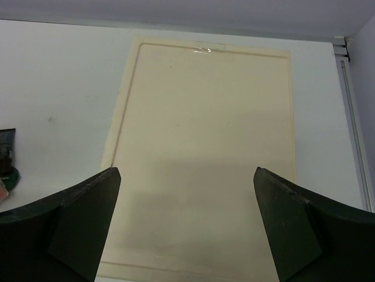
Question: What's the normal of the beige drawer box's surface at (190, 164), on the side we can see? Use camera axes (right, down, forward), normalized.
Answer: x=0.00, y=-0.34, z=-0.94

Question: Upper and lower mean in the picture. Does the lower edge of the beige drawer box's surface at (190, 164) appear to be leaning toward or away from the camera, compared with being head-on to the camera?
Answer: Toward

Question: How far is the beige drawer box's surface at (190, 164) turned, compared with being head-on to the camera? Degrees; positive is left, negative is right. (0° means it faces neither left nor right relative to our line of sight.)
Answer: -1

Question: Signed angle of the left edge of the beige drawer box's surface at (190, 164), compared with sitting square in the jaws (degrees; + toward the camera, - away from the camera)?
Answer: 1

